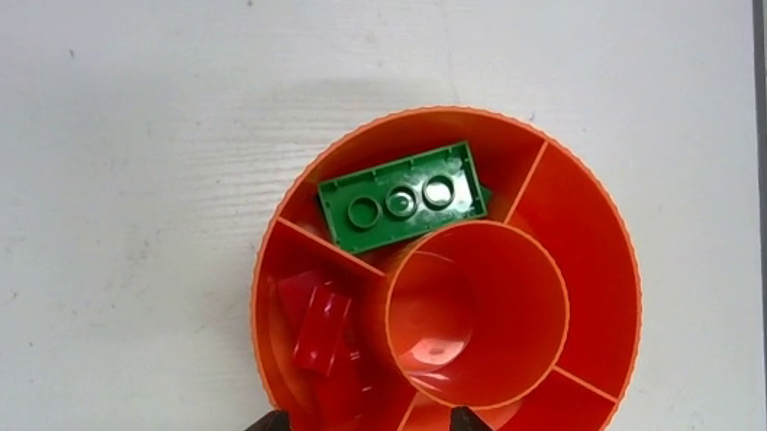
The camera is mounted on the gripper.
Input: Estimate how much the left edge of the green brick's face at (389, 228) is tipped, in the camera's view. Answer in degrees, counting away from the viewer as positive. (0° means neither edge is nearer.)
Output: -1
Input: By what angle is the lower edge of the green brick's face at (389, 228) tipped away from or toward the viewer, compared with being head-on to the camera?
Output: toward the viewer by 3 deg
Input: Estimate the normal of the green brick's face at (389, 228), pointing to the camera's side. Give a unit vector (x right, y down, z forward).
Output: (0.02, -0.07, -1.00)
